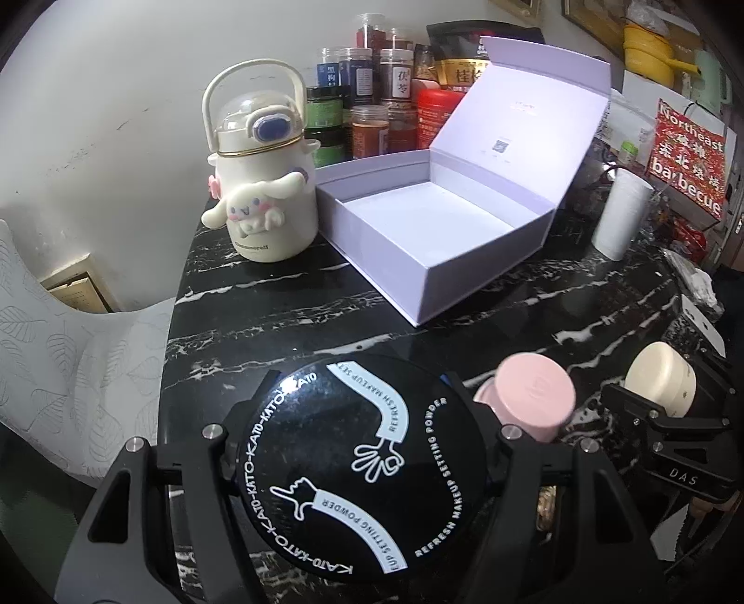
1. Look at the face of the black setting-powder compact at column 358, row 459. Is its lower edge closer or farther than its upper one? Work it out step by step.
Normal (right, down, forward): x=0.01, y=-0.65, z=-0.76
Result: closer
